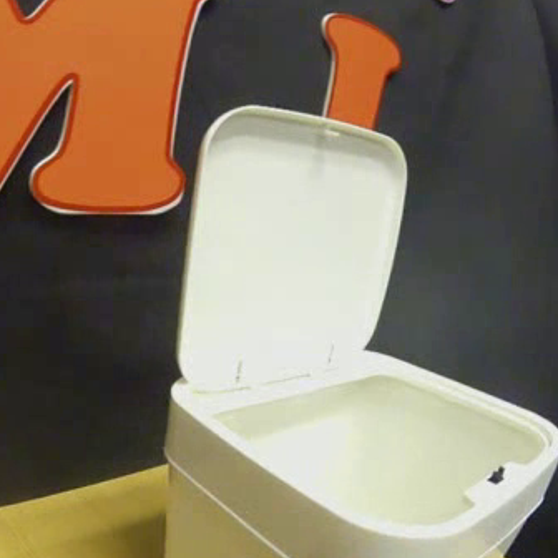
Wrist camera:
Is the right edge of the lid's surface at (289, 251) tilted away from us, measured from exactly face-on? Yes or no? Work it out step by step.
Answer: Normal (right, down, forward): x=0.65, y=0.23, z=-0.72
Result: yes
